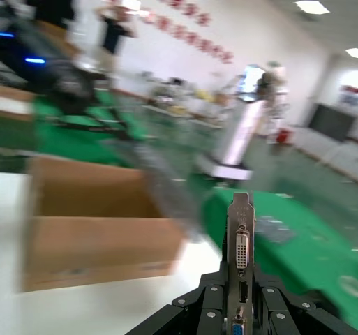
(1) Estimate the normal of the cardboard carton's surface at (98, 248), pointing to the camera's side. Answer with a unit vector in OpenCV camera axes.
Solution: [0.39, 0.46, -0.80]
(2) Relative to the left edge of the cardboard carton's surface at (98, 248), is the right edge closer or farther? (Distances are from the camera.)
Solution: farther
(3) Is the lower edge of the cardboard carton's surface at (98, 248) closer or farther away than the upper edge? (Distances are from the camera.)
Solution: farther away
